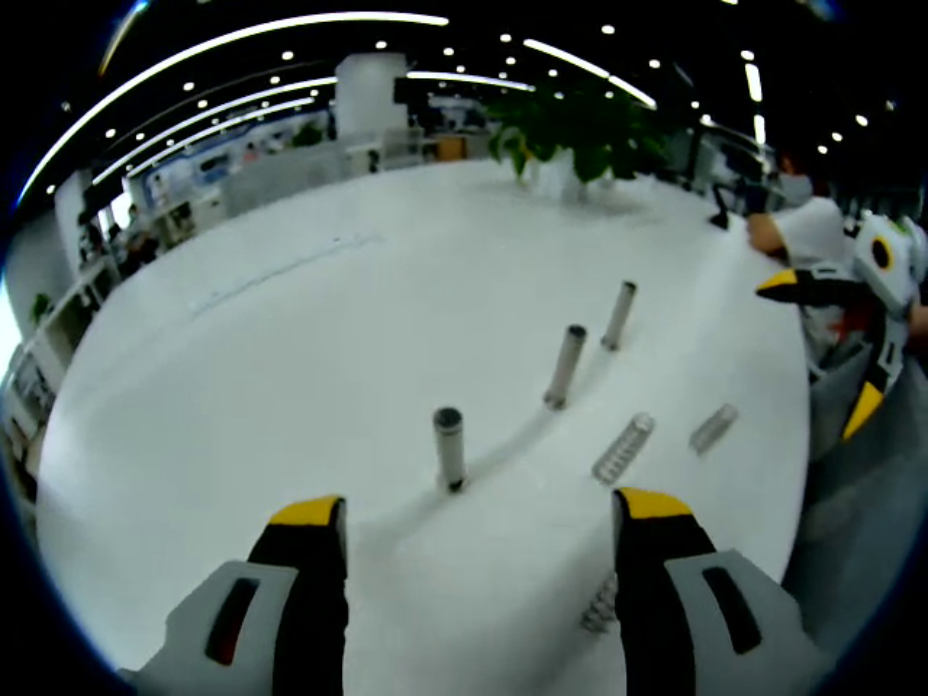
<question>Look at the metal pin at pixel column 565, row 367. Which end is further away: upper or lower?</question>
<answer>lower</answer>
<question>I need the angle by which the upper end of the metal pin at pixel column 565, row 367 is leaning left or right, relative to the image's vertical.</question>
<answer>18° right</answer>
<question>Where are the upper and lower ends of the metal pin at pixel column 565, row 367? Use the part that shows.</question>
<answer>column 578, row 325 and column 551, row 409</answer>
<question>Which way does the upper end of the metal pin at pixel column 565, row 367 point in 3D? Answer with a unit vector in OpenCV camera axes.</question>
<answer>[0.00, -0.74, -0.67]</answer>
